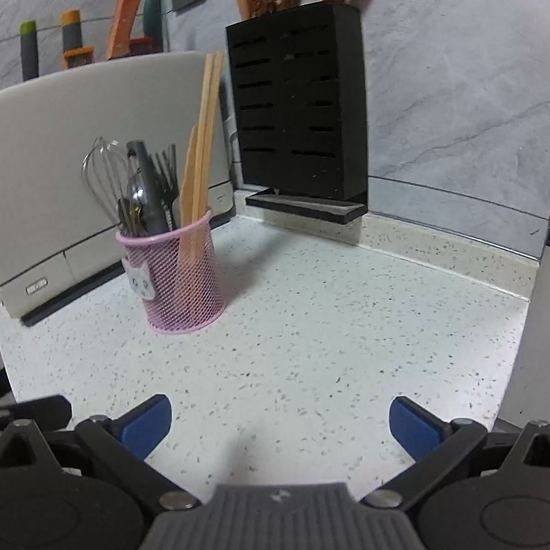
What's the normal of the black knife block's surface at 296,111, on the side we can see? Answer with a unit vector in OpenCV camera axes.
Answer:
(-0.66, 0.41, -0.62)
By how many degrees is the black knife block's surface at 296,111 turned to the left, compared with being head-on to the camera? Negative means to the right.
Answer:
39
